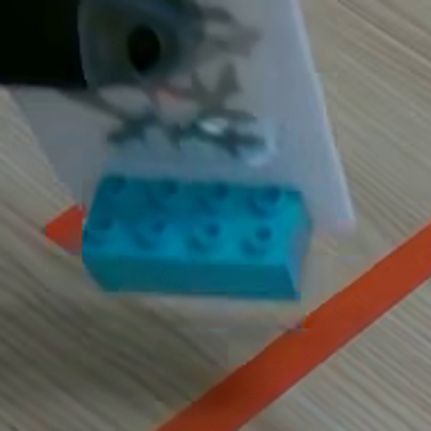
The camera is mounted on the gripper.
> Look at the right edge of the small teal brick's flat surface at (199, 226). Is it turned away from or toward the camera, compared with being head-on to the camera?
toward
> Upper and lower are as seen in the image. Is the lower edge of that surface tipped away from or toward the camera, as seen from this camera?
toward
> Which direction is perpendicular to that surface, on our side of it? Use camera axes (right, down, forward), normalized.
[-0.29, -0.63, -0.72]
